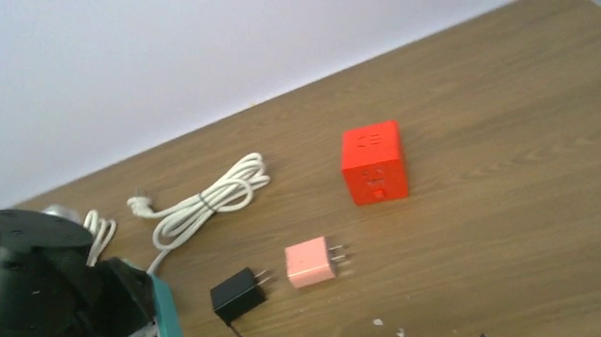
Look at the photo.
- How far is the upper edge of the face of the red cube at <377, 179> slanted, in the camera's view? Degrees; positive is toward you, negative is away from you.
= 46
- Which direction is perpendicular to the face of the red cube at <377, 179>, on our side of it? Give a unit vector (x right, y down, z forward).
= x=-0.10, y=0.69, z=-0.71
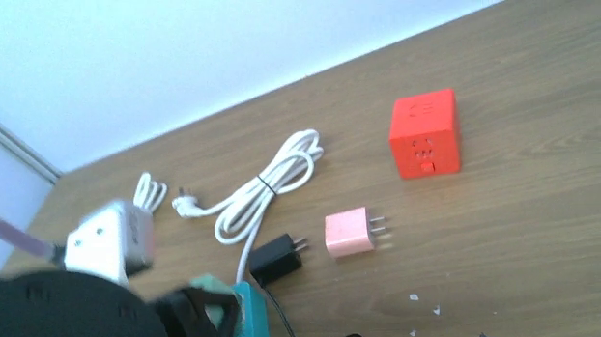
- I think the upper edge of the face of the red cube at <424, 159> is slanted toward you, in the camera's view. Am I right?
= Yes
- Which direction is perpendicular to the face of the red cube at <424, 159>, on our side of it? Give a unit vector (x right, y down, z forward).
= x=-0.23, y=0.71, z=-0.66
